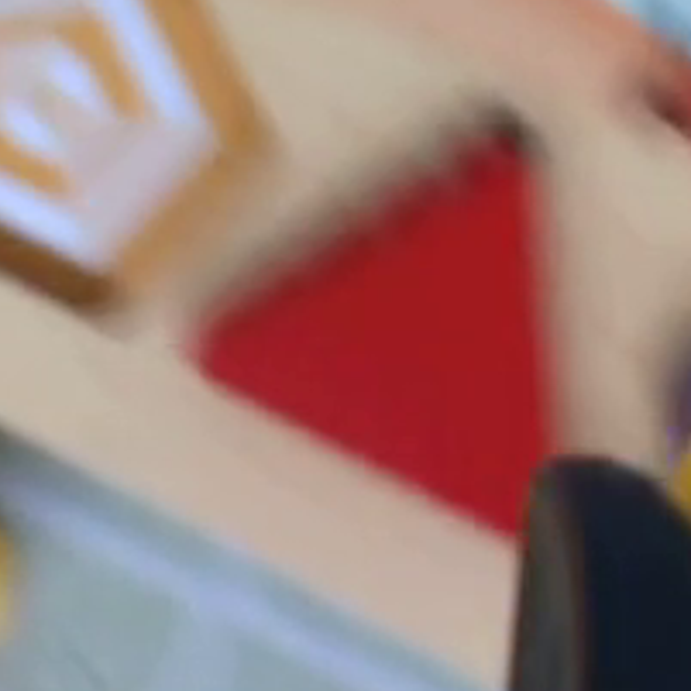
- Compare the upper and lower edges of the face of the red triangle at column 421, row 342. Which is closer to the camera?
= upper
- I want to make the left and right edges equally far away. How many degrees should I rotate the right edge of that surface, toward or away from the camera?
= turn it 4° toward the camera
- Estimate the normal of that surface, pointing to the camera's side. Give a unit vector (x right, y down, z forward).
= [0.04, 0.15, -0.99]
